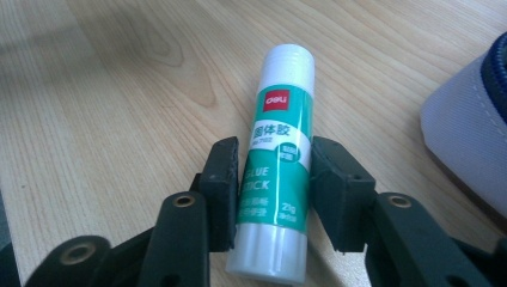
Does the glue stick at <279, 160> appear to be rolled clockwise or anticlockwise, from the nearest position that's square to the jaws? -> clockwise
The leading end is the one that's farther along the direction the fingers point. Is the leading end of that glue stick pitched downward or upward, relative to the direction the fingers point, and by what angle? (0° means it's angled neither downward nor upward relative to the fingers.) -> upward by 45 deg
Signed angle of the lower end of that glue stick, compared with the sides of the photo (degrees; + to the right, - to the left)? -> -7
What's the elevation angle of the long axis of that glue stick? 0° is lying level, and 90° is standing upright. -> 4 deg
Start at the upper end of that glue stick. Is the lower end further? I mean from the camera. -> no
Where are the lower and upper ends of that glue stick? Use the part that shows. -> <265, 280> and <291, 44>
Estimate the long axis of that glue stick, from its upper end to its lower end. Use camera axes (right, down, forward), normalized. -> (-0.15, 0.88, -0.45)
